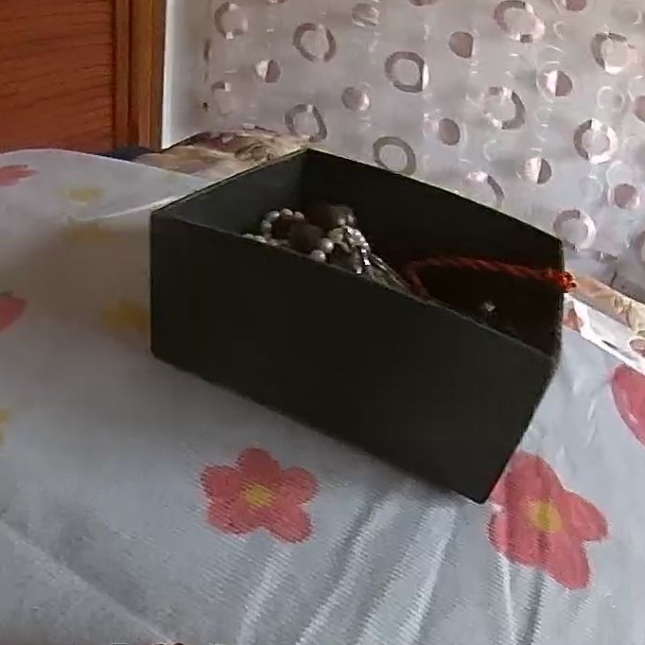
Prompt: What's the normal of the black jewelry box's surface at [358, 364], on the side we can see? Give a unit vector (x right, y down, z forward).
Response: (-0.38, 0.42, -0.82)

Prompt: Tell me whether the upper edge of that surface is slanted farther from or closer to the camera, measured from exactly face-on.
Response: closer to the camera

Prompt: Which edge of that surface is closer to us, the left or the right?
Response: the right edge

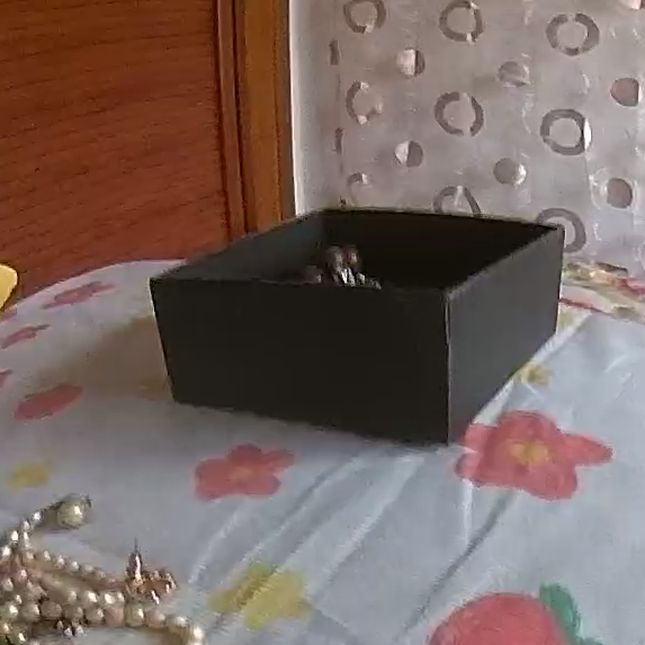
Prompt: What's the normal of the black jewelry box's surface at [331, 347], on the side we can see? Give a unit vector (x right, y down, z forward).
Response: (-0.53, 0.34, -0.77)

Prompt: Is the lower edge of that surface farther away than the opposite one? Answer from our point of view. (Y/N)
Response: Y

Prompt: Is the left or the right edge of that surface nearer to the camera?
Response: the right edge

